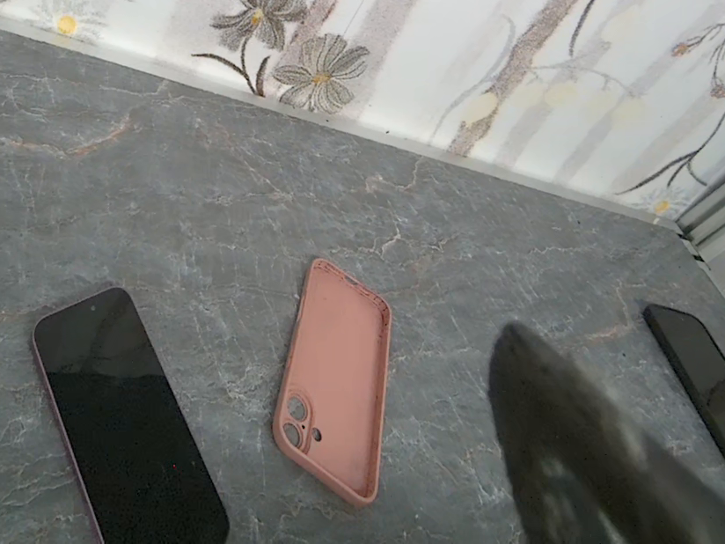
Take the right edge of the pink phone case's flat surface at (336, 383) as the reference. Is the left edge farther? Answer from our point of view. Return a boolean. false
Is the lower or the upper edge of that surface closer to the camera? lower
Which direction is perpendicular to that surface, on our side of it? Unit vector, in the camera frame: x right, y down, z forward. (0.53, -0.52, -0.67)
